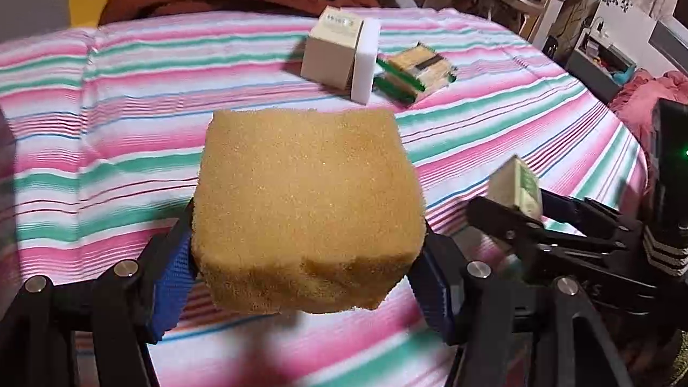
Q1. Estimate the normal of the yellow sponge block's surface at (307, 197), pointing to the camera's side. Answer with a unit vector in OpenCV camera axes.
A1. (0.11, -0.55, -0.83)

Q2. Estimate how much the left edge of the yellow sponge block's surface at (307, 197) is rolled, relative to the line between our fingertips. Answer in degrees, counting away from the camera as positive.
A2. 0

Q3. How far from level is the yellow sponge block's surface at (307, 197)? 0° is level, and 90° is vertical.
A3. 10 deg.

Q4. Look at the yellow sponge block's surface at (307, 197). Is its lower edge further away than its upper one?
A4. No.

